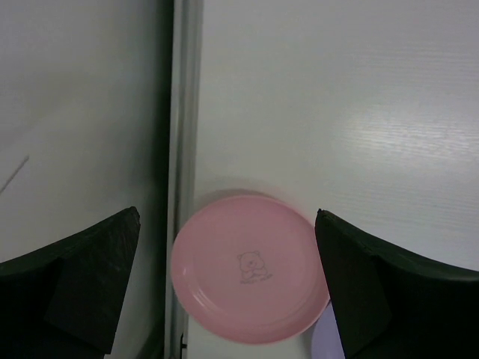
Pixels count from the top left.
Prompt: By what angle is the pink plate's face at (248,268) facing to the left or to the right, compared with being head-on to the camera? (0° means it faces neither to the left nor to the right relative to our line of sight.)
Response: 6° to the left.

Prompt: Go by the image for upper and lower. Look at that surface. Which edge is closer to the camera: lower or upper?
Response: The upper edge.

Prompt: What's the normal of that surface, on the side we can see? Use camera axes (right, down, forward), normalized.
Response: [-0.12, 0.18, -0.98]

